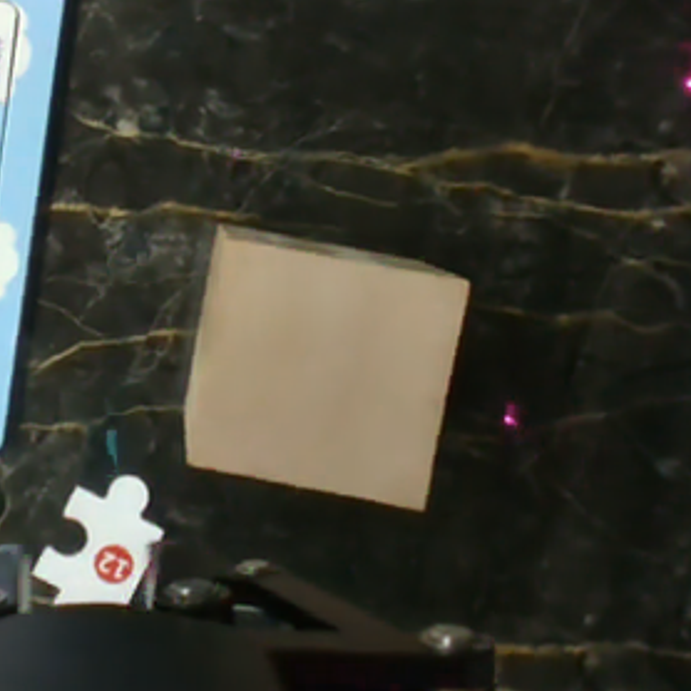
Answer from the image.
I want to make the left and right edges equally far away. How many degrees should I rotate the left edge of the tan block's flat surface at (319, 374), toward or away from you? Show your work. Normal (right, down, forward): (0.13, 0.14, -0.98)
Result: Turn it away from me by 6°
